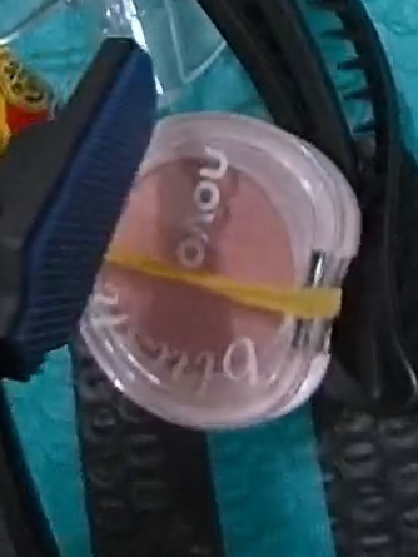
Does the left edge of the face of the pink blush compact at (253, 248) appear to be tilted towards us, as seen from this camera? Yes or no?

No

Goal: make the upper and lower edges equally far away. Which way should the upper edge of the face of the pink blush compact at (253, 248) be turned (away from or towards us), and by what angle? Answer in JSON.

{"turn": "away", "degrees": 1}

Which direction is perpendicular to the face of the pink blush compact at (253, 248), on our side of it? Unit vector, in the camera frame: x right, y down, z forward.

[-0.43, 0.04, -0.90]

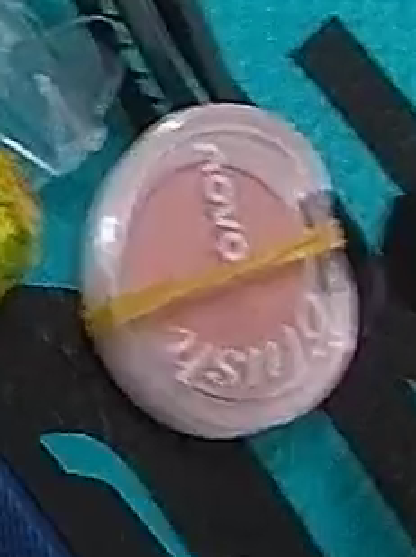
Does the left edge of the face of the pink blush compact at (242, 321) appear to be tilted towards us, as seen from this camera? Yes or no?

Yes

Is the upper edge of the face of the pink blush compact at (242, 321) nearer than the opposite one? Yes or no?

No

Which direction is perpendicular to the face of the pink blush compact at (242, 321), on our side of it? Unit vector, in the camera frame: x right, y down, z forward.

[0.50, -0.27, -0.82]

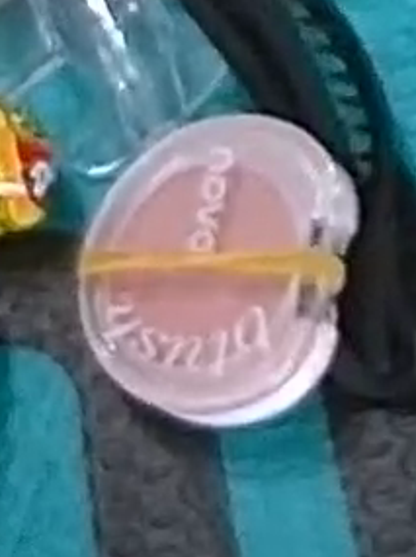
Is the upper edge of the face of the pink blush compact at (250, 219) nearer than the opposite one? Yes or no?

No

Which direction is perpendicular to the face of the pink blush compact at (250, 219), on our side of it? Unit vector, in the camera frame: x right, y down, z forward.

[-0.45, -0.31, -0.84]

